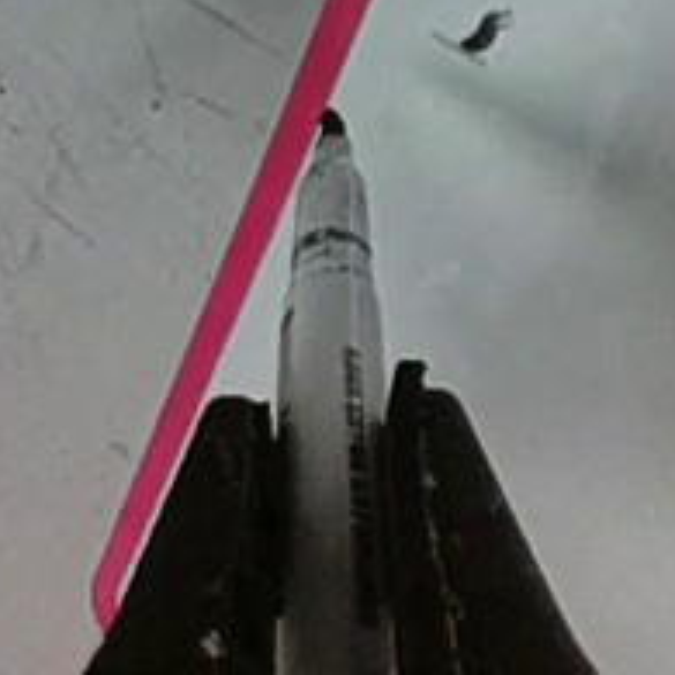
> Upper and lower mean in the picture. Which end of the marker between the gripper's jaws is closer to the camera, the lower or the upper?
Lower
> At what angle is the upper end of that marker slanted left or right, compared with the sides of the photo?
Left by 1°
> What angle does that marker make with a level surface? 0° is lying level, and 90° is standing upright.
34°
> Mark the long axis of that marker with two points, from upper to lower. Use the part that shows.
[327, 112] and [338, 674]
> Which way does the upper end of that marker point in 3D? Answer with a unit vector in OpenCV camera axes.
[-0.02, -0.61, 0.79]
